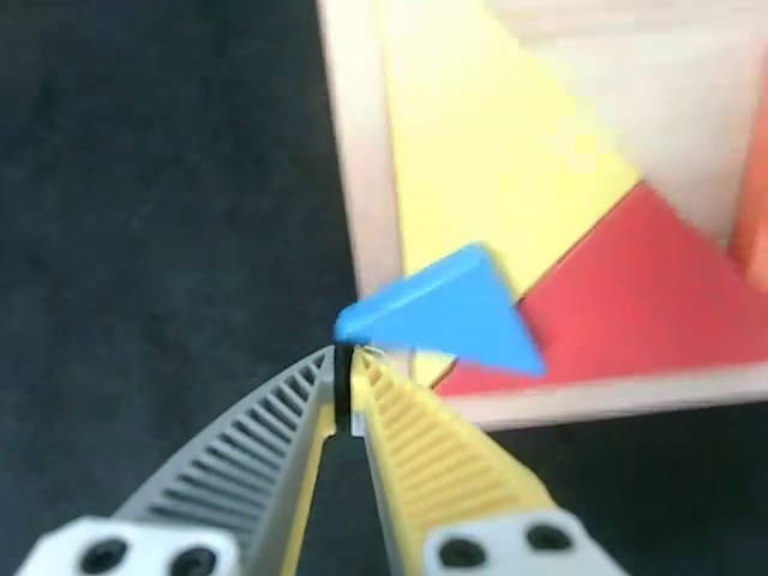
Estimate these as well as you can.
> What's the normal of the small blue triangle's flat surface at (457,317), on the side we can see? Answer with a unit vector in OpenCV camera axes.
x=0.01, y=0.50, z=-0.87
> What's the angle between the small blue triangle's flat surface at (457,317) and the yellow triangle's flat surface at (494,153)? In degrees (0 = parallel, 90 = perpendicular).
5°
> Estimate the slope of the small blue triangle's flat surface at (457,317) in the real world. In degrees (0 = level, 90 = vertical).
4°
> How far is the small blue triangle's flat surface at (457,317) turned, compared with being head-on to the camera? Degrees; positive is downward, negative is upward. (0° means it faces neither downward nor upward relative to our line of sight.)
33
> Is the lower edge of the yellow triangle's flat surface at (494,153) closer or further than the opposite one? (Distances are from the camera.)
further
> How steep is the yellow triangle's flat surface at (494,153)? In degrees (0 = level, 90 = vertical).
1°
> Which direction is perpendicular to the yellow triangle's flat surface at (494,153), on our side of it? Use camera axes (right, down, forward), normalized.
x=-0.01, y=0.43, z=-0.90
